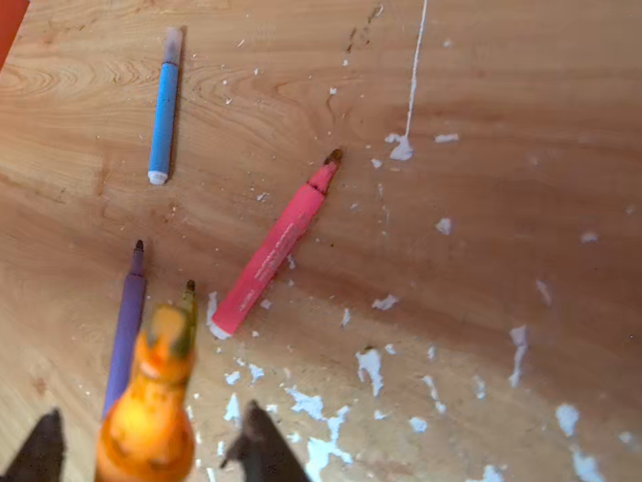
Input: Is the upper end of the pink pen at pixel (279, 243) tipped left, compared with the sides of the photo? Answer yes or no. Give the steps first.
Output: Ends: upper (342, 151); lower (217, 333)
Result: no
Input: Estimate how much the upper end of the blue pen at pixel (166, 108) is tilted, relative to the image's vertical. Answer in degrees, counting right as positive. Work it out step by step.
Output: Ends: upper (175, 27); lower (157, 185)
Result: 7
